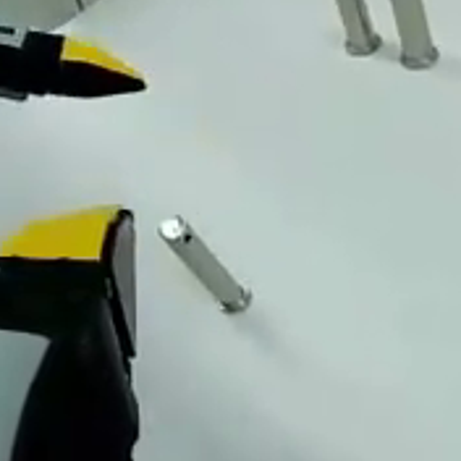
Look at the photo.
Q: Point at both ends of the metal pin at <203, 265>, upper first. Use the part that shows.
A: <165, 220> and <244, 308>
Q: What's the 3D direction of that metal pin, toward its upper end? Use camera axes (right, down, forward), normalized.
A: (-0.41, -0.57, -0.71)
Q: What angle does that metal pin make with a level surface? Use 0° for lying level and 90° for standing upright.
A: 89 deg.
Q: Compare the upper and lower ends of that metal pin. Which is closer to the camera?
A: The upper end.
